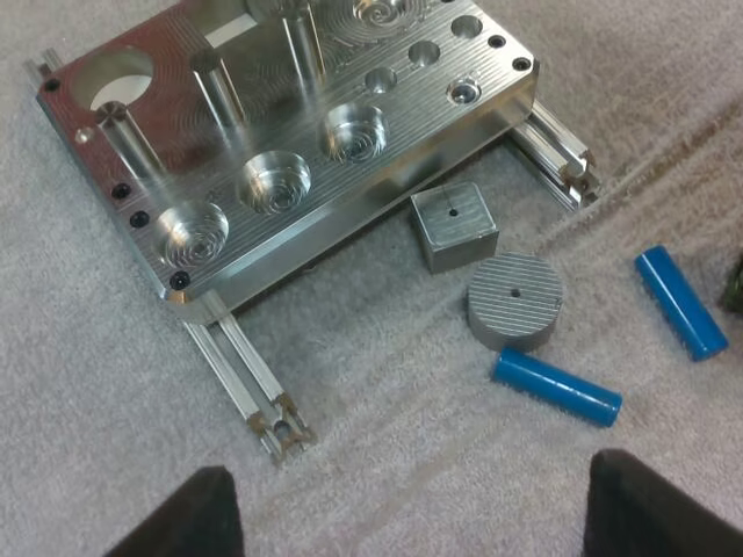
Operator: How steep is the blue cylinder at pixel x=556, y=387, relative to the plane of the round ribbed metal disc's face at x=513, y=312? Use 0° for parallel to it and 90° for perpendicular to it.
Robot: 2°
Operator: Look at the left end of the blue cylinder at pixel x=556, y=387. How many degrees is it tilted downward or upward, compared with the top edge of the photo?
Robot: up by 23°
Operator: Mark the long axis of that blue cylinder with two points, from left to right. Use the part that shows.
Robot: x=497, y=361 and x=618, y=413
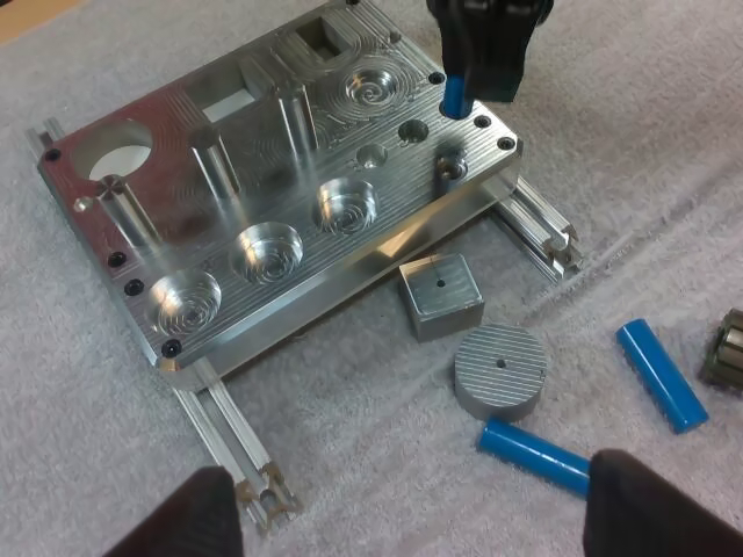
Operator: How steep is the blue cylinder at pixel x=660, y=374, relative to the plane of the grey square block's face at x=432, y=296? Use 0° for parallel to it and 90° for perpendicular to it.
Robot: 0°
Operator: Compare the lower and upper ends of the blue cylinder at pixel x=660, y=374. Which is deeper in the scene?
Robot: upper
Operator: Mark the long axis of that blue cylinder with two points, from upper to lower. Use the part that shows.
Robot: x=628, y=323 and x=693, y=428
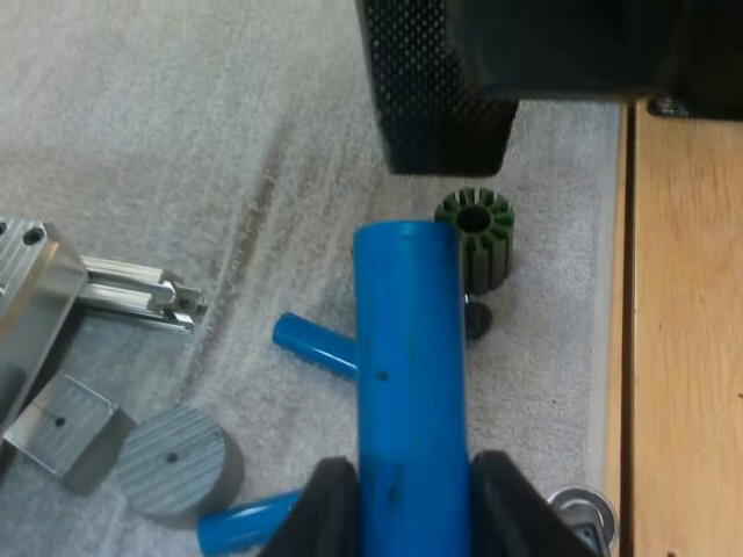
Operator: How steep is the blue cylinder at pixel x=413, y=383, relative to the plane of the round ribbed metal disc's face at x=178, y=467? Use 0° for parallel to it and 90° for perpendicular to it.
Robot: 24°
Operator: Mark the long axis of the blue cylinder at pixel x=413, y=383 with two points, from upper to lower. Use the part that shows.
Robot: x=406, y=221 and x=420, y=556
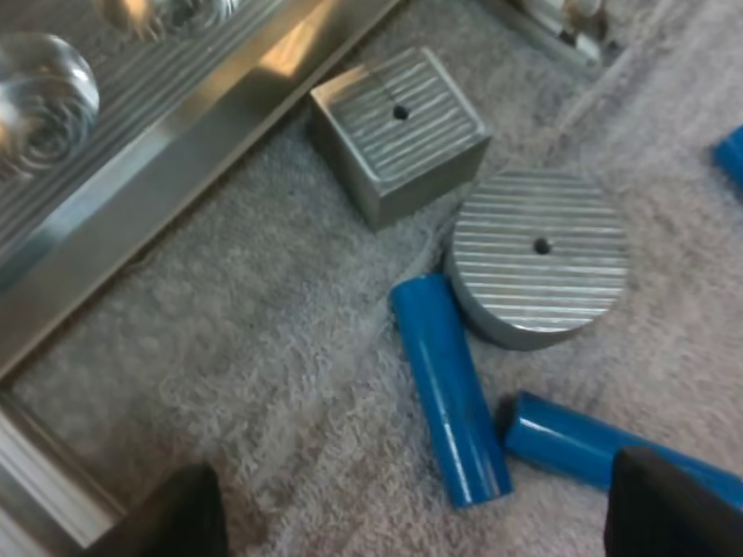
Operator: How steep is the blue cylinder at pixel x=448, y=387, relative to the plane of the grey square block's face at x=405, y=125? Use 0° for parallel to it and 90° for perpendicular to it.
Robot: 1°
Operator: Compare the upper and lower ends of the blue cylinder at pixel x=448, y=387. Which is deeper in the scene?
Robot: upper
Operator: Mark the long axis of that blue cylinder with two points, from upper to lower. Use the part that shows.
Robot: x=414, y=279 and x=484, y=502
